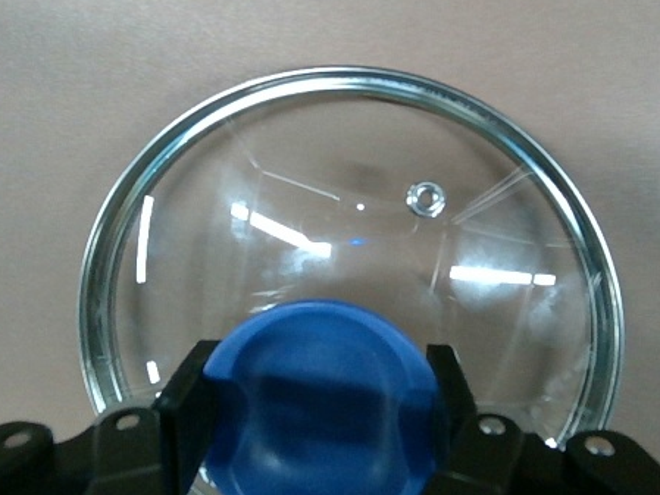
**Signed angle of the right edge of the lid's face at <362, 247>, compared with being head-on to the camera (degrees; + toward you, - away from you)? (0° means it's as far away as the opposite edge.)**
3

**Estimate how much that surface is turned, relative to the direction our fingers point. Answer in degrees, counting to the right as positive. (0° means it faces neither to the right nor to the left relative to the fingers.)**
-3

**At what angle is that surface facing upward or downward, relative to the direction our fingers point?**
2 degrees down

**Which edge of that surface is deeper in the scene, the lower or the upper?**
Lower

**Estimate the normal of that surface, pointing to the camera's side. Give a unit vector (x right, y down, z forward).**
(-0.11, 0.24, -0.96)

